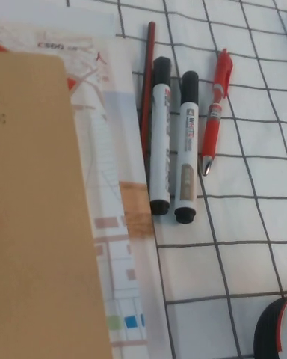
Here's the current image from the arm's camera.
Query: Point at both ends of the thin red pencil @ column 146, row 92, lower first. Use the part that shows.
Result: column 142, row 158 and column 151, row 21
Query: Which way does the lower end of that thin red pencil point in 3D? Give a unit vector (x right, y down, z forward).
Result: [-0.06, 0.85, -0.52]
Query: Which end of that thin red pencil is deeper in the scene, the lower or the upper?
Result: Upper
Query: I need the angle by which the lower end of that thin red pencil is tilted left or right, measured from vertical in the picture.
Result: Left by 4 degrees
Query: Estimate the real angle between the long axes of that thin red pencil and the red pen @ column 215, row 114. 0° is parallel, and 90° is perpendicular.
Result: 10 degrees
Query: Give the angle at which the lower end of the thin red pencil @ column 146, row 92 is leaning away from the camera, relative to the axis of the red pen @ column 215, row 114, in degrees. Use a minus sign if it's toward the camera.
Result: 1
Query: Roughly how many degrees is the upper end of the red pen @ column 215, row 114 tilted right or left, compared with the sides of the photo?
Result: Right by 11 degrees
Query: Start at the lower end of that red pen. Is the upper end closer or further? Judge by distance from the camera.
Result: Further
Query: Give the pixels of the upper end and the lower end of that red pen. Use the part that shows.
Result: column 227, row 49 and column 203, row 175
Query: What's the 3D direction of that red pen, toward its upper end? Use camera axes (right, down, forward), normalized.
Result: [0.22, -0.81, 0.55]
